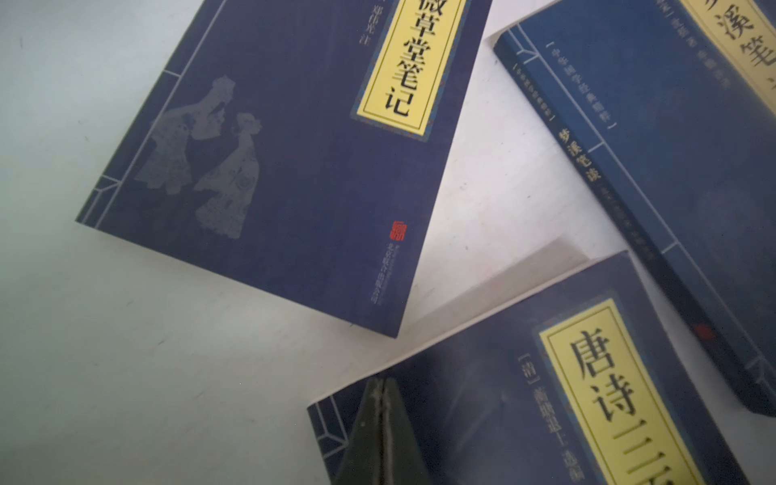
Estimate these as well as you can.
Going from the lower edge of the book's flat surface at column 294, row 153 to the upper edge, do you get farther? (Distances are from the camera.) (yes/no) yes
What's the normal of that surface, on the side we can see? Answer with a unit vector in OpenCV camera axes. (0.06, -0.18, -0.98)
